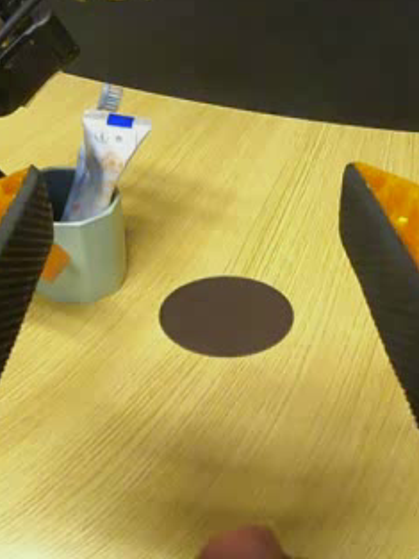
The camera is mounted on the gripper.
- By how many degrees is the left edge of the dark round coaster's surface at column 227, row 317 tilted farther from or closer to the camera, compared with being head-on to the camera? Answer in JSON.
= {"direction": "closer", "degrees": 2}
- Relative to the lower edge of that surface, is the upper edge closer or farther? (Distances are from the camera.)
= farther
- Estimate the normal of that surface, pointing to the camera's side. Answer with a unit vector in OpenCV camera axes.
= (0.01, -0.60, -0.80)
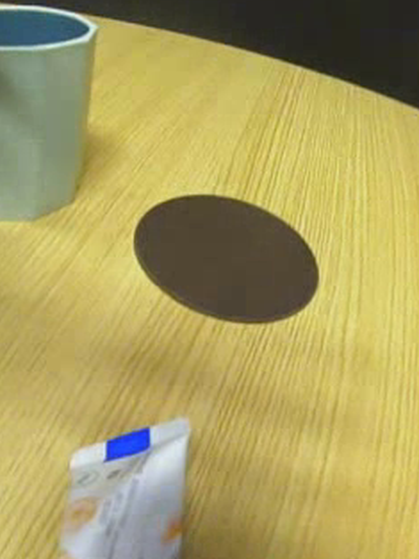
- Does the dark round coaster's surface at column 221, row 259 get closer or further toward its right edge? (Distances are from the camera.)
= further
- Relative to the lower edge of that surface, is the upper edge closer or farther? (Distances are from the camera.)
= farther
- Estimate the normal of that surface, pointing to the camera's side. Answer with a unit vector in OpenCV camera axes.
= (0.24, -0.67, -0.70)
